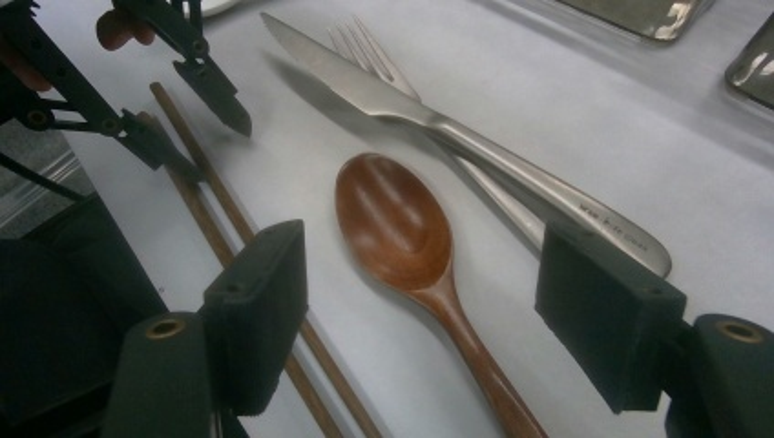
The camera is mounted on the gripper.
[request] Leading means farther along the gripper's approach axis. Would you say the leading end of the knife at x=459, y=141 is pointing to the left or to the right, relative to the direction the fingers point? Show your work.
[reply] Ends: left x=256, y=27; right x=675, y=264
Axis, right to left (right, down, forward): [-0.79, -0.54, 0.30]
Fingers: [-0.01, -0.31, 0.95]
Result: Left.
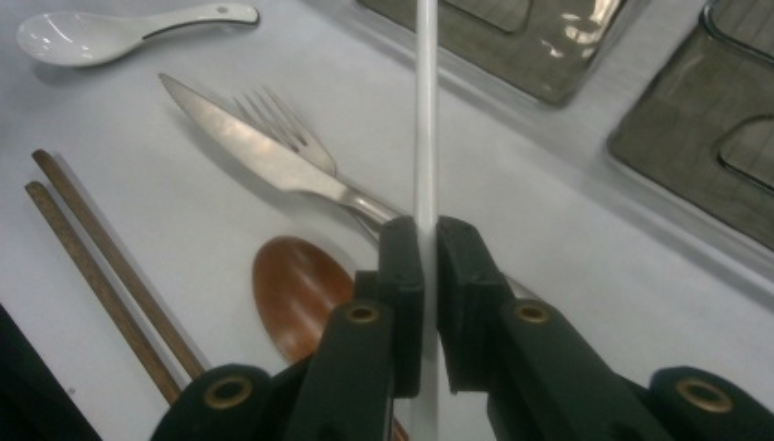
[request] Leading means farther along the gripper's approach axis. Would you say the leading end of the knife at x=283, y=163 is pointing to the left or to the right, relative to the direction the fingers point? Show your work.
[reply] Ends: left x=152, y=88; right x=392, y=226
Axis, right to left (right, down, forward): [-0.86, -0.49, 0.15]
Fingers: [0.00, -0.31, 0.95]
Result: Left.
